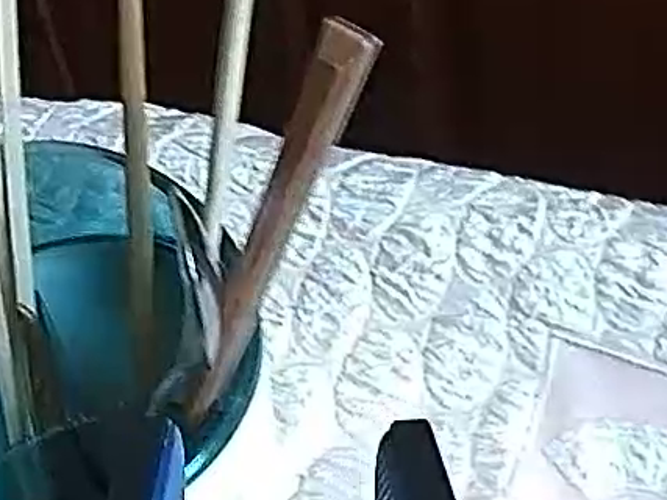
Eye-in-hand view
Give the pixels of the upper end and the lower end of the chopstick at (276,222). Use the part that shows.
(354,24) and (196,420)
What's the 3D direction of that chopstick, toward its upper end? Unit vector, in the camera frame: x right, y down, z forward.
(0.34, -0.77, -0.54)
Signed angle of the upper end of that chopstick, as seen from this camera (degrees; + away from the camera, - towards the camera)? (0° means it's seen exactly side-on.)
-34
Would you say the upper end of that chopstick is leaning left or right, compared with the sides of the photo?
right
